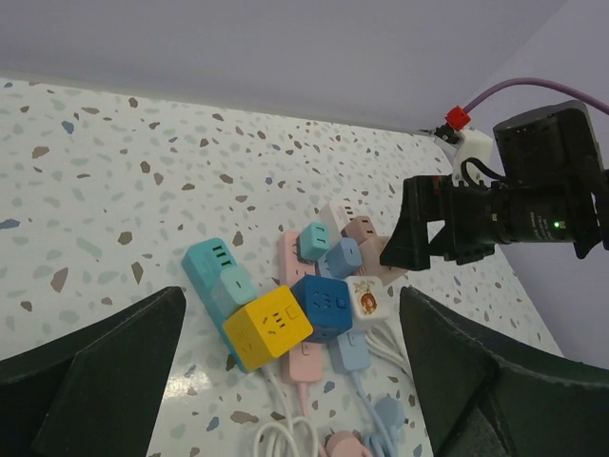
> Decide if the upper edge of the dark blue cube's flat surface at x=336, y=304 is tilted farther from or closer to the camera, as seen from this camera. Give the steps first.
Normal (right, down, forward): [0.46, -0.52, -0.72]
Result: farther
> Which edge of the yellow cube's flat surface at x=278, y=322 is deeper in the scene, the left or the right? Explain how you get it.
Normal (right, down, forward): [0.51, -0.49, -0.70]
Result: right
